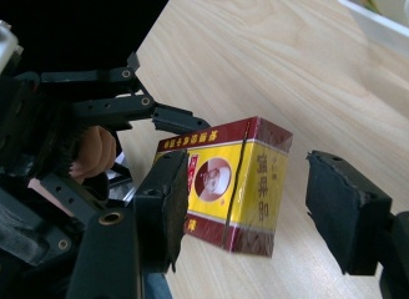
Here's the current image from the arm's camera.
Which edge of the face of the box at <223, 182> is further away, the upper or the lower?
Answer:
The upper edge
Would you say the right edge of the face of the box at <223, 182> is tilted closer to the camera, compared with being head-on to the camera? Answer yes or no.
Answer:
Yes
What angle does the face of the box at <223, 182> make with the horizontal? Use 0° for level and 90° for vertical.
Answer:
12°
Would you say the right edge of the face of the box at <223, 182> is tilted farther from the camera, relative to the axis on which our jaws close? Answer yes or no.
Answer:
No
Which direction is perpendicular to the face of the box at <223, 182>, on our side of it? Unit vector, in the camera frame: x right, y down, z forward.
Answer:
x=-0.81, y=-0.30, z=-0.51
